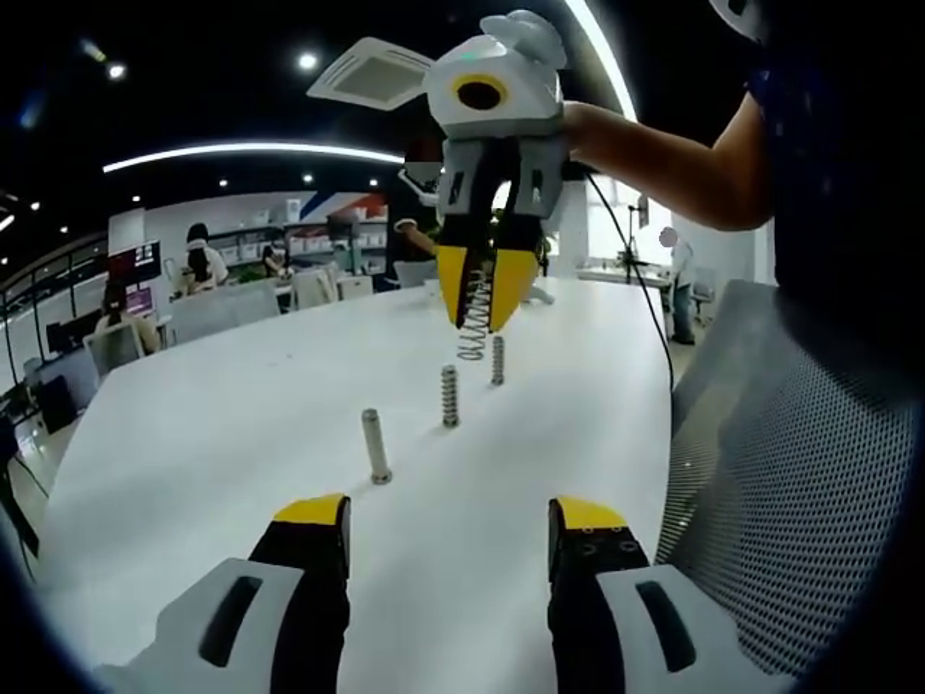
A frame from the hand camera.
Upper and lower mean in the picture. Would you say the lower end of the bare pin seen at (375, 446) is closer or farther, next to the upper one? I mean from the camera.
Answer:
Farther.
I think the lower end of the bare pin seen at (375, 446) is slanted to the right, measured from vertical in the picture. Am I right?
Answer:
Yes.
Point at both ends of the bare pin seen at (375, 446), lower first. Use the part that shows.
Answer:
(383, 484) and (368, 408)
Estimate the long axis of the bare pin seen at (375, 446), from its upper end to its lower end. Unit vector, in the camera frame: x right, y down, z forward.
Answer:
(0.01, 0.95, 0.32)
